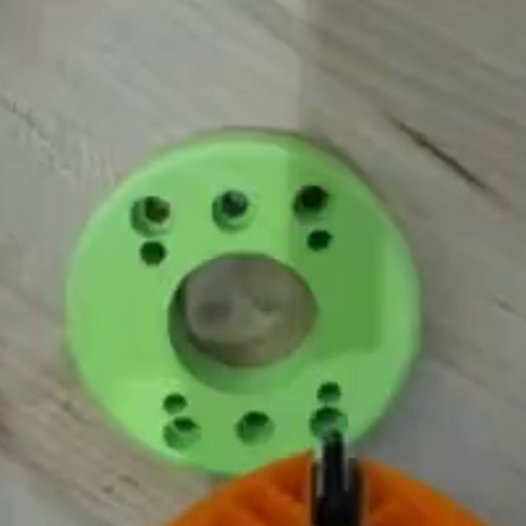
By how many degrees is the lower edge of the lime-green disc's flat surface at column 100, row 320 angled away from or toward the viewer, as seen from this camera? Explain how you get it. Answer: Normal (right, down, forward): [-0.01, 0.28, -0.96]
Result: 20° away.
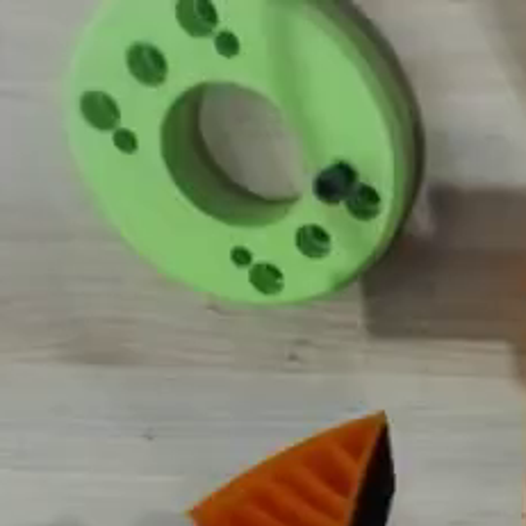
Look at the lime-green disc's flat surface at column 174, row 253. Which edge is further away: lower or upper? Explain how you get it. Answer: Normal (right, down, forward): [-0.34, 0.39, -0.85]
Result: Lower.
